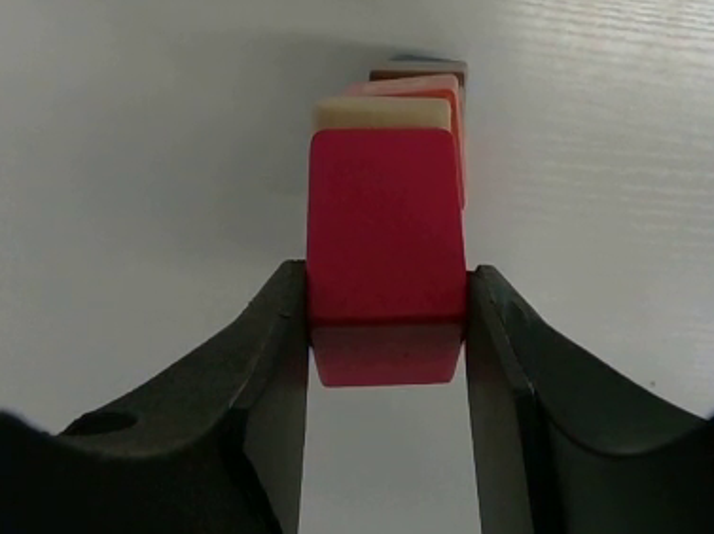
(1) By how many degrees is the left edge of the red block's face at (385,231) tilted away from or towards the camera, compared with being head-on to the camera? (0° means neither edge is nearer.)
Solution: 2° away from the camera
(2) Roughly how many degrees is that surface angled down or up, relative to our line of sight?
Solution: 24° up
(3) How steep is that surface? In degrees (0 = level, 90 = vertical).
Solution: 42°
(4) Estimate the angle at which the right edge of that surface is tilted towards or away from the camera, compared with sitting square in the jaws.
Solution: 1° towards the camera
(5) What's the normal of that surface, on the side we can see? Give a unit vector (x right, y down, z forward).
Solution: x=-0.07, y=-0.36, z=-0.93
